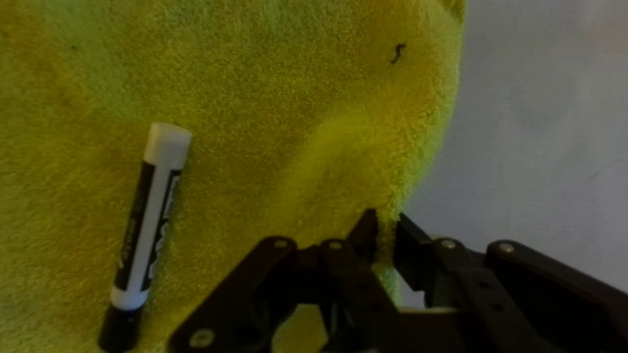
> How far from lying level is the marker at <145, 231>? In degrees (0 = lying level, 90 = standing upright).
3°
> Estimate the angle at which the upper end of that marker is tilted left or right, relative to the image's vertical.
15° right
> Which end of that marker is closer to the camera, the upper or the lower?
the upper end
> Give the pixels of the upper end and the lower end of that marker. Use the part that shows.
<173, 125> and <112, 352>
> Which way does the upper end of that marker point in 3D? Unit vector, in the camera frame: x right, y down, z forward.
x=0.31, y=-0.94, z=-0.12
